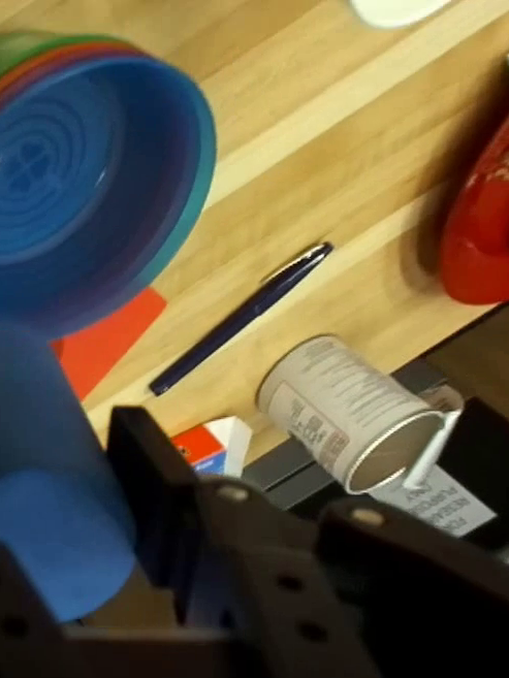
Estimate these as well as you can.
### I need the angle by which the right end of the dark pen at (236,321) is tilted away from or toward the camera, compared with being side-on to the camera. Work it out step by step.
Ends: right (331,242); left (150,393)
Axis, left to right (right, down, forward): (0.73, -0.67, 0.12)
Result: 7° away

